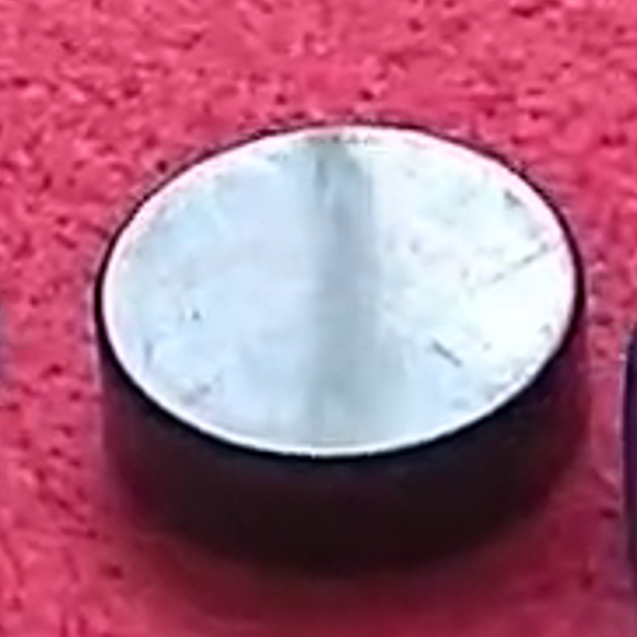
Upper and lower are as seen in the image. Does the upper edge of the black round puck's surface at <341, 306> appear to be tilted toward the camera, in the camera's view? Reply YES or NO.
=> NO
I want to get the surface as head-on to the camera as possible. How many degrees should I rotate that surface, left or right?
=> turn it right by 4°
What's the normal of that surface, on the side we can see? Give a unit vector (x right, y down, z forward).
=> x=-0.05, y=-0.71, z=-0.70
